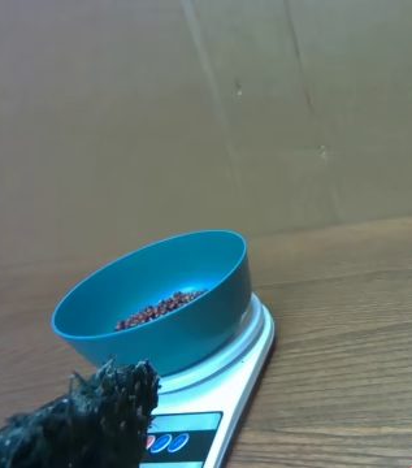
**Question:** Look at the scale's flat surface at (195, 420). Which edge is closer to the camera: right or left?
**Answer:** Right

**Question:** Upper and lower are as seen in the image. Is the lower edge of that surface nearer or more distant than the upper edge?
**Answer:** Nearer

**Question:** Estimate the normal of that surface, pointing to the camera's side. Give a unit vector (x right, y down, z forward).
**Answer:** x=-0.37, y=-0.82, z=-0.43

